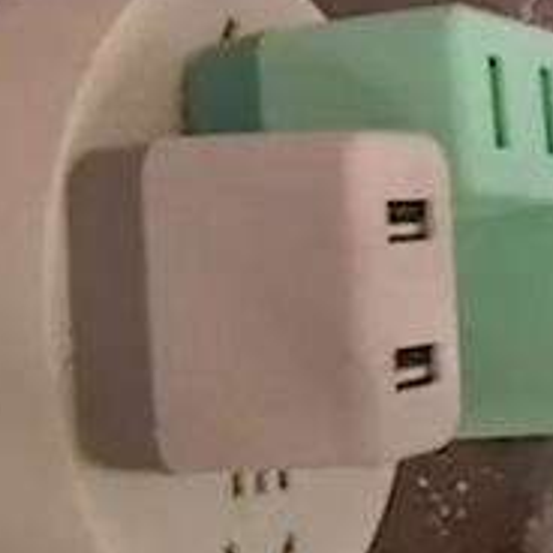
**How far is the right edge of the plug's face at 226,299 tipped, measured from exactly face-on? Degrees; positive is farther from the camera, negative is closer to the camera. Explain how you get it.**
Normal (right, down, forward): x=-0.54, y=0.05, z=-0.84
Result: -34

